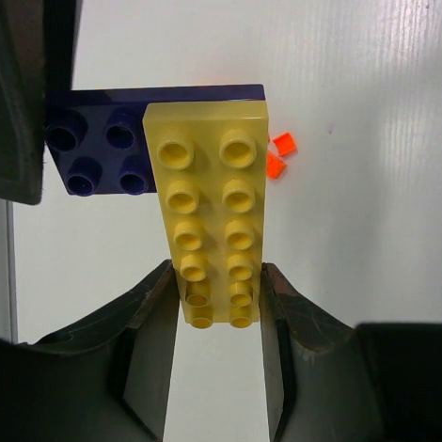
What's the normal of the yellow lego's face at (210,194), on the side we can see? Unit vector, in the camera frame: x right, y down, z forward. (-0.03, 0.67, -0.75)
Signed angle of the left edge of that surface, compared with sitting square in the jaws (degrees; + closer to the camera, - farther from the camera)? 0
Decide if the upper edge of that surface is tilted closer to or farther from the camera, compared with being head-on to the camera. Closer to the camera
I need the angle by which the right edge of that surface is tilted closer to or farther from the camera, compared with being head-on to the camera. 3 degrees closer to the camera
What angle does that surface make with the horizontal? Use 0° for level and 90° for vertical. 44 degrees
